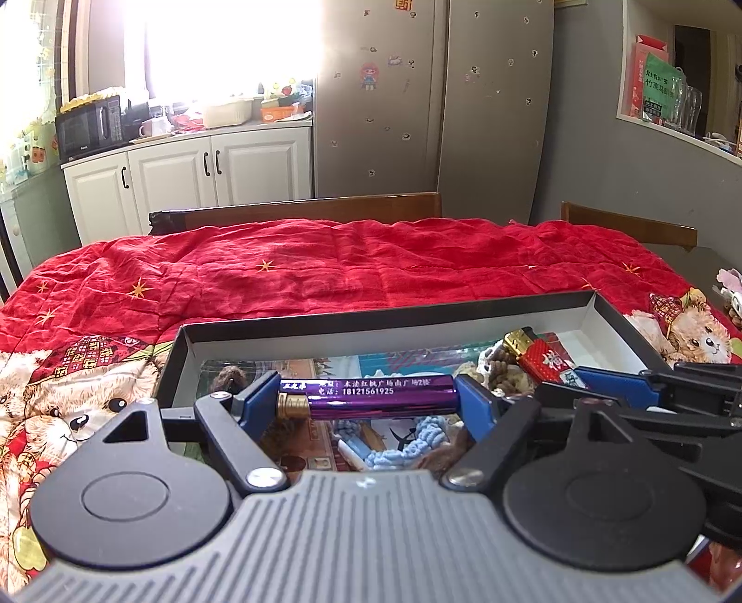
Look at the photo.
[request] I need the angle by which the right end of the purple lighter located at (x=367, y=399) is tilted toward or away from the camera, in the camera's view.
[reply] toward the camera by 2 degrees
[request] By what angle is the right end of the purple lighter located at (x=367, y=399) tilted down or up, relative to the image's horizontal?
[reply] up by 2 degrees
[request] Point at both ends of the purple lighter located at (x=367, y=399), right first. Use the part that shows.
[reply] (x=458, y=392) and (x=276, y=400)
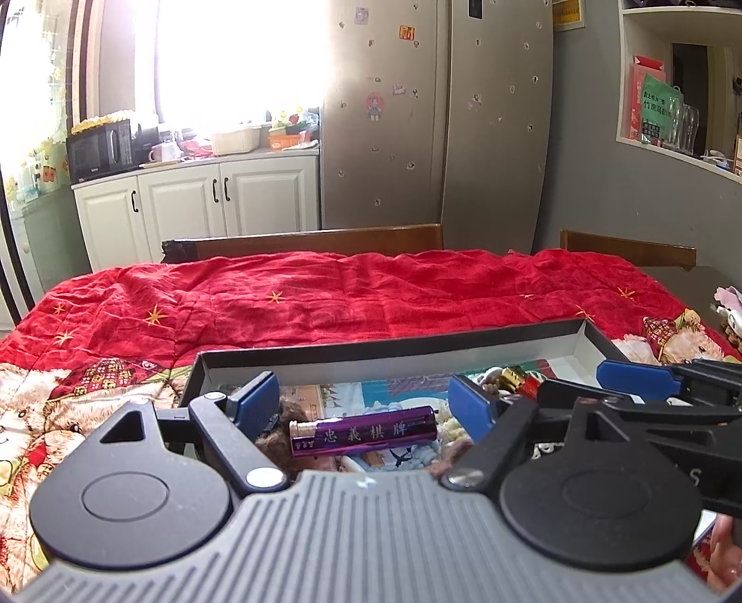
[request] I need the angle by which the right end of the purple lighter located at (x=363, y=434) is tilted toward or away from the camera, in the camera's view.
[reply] away from the camera by 6 degrees
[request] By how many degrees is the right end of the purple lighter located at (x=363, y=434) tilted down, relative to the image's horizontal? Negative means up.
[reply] -8
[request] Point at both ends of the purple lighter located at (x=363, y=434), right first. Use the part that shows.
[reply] (x=436, y=421) and (x=289, y=442)
